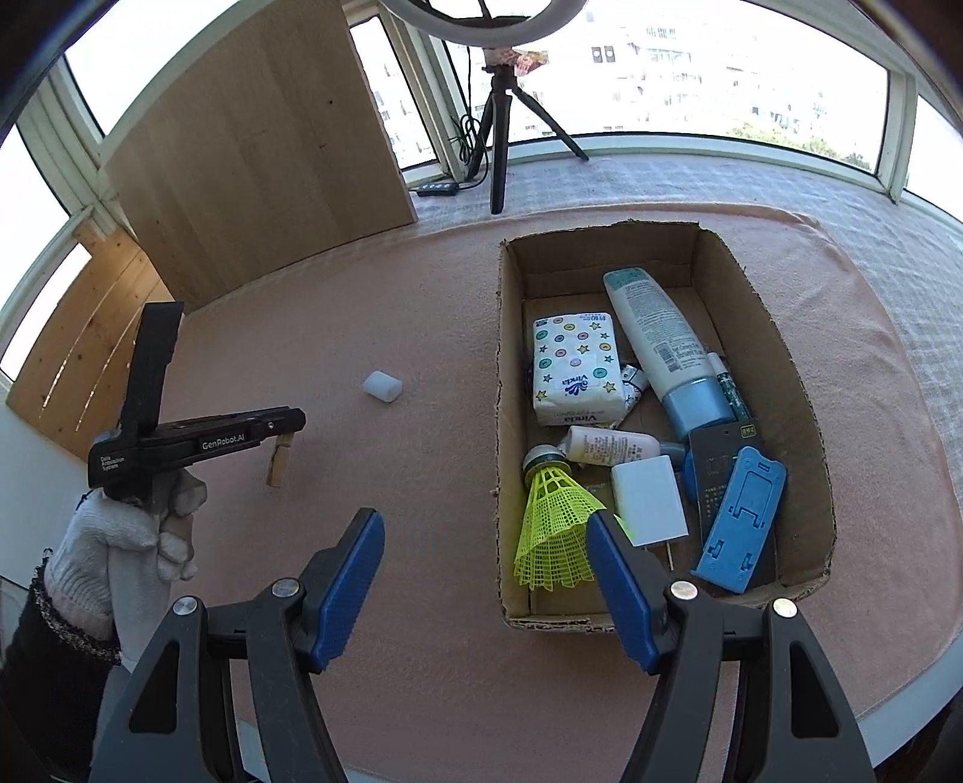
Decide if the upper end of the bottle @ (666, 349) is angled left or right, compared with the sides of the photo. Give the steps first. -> Ends: upper (614, 268); lower (711, 434)
Result: left
